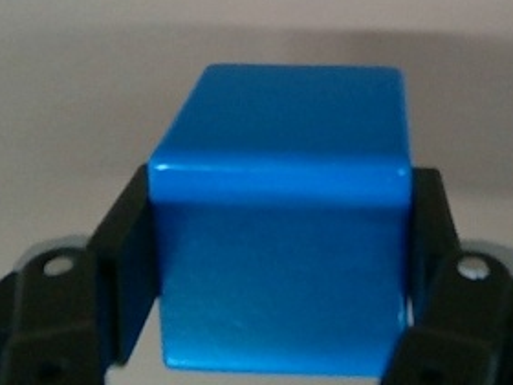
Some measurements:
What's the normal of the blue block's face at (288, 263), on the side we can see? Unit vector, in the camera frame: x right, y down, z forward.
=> x=-0.15, y=0.47, z=-0.87
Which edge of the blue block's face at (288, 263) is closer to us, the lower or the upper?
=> The upper edge
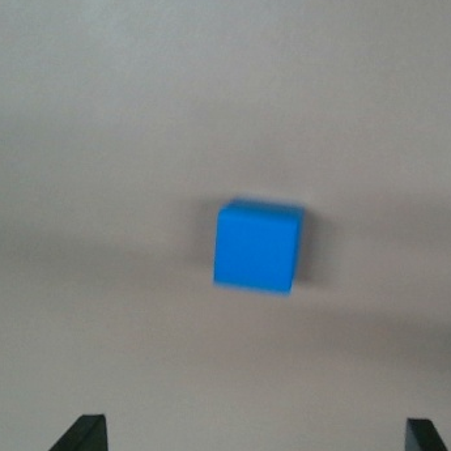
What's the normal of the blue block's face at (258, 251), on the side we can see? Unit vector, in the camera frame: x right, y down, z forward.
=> x=-0.20, y=0.25, z=-0.95
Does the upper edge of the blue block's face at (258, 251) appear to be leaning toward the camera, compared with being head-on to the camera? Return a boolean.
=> True
